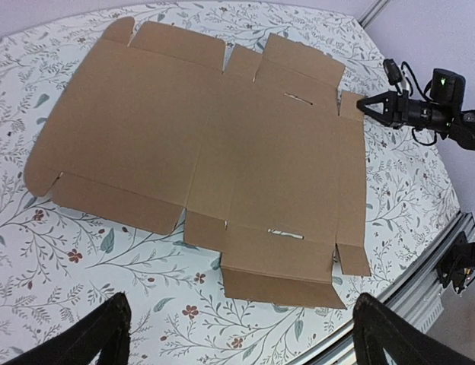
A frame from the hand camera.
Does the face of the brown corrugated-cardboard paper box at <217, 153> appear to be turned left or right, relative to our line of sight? Right.
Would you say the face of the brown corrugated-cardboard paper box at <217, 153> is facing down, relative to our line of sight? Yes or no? No.
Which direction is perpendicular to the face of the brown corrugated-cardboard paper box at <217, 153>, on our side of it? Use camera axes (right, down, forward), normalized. (0.30, -0.31, -0.90)
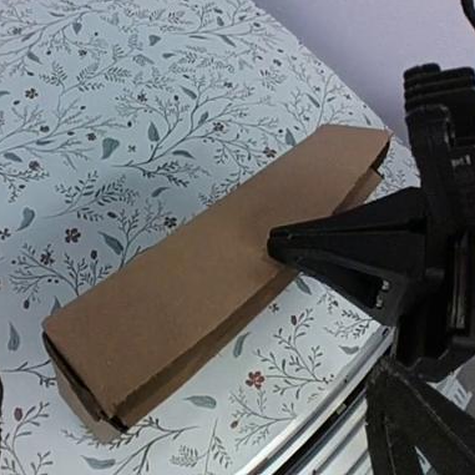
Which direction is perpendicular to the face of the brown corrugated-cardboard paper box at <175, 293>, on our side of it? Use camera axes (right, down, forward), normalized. (0.11, -0.64, -0.76)
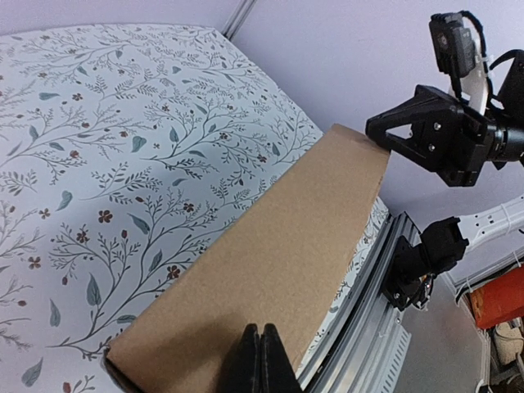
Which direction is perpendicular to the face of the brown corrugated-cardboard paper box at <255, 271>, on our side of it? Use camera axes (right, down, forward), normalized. (0.25, -0.71, -0.66)
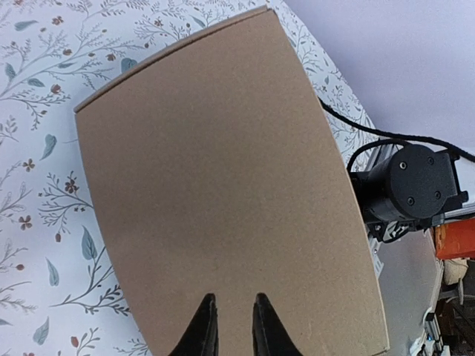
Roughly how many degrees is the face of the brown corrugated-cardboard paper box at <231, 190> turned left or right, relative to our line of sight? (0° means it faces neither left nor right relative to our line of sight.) 18 degrees left.
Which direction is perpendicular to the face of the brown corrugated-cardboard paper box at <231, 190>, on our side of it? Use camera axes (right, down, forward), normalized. (-0.28, 0.00, -0.96)
